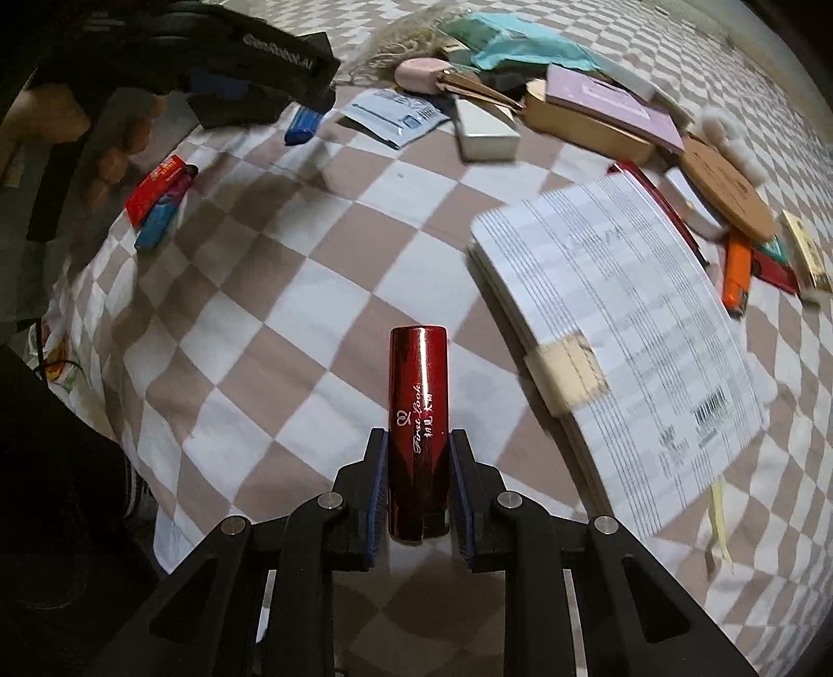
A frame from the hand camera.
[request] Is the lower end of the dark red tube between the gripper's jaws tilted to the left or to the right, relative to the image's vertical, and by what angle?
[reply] 0°.
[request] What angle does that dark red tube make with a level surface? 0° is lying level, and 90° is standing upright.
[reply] 5°.
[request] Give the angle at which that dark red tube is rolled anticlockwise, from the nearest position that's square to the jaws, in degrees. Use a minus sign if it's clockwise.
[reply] 1
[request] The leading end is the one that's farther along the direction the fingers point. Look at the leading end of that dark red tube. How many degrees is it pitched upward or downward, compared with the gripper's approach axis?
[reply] 66° up.
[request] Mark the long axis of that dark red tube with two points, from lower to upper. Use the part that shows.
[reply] column 419, row 541 and column 418, row 326
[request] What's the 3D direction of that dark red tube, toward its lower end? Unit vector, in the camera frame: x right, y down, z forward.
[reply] (0.00, 0.98, -0.21)
